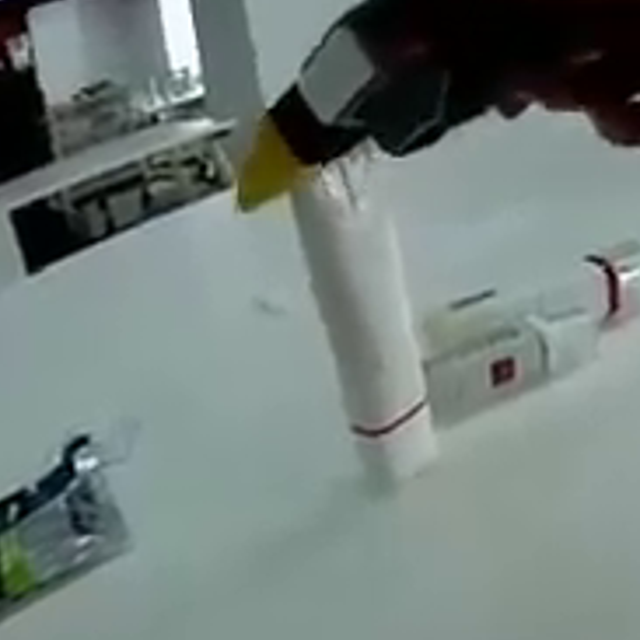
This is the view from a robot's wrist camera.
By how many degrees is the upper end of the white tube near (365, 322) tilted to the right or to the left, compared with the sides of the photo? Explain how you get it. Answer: Ends: upper (324, 166); lower (411, 479)
Result: 16° left
